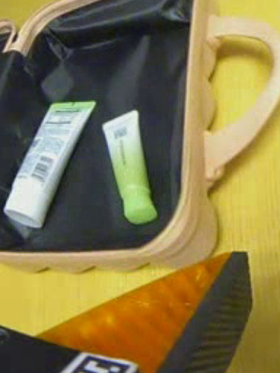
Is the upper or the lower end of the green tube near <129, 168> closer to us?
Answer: the lower end
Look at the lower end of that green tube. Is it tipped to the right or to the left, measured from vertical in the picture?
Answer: to the right
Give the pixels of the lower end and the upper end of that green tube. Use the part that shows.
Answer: <143, 223> and <119, 111>
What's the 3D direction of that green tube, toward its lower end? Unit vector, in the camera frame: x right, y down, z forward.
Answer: x=0.15, y=0.79, z=-0.60
